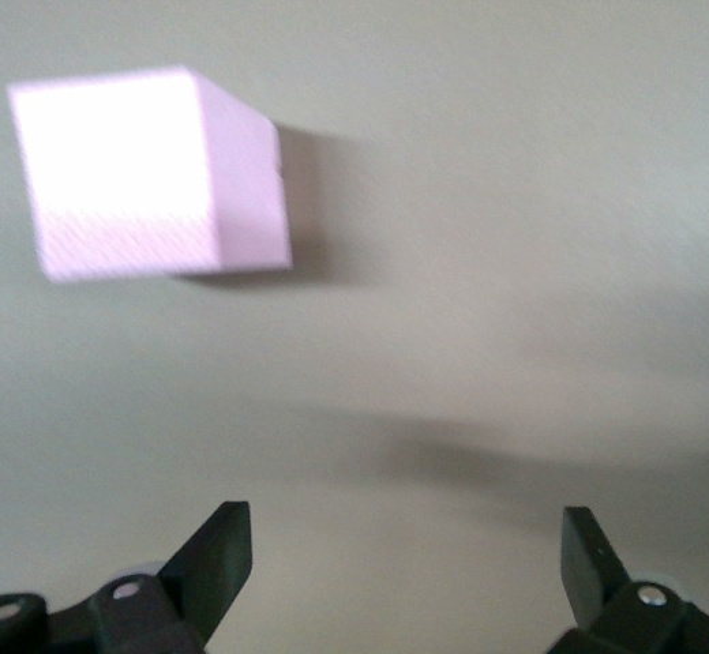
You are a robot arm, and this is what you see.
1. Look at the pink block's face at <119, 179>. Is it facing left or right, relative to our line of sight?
left
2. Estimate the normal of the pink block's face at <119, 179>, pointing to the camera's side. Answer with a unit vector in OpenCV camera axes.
x=-0.21, y=0.14, z=-0.97
